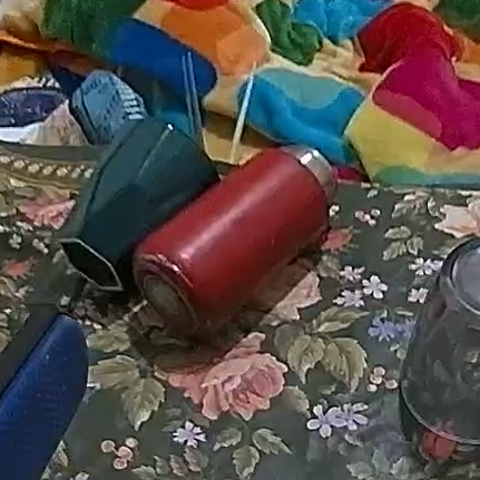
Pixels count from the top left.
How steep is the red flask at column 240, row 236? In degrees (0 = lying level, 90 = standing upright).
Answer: 0°.
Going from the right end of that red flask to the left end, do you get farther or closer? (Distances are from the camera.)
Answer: Closer.
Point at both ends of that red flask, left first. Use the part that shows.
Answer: column 154, row 310 and column 327, row 161
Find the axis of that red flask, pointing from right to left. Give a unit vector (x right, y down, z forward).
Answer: [-0.66, 0.57, -0.49]
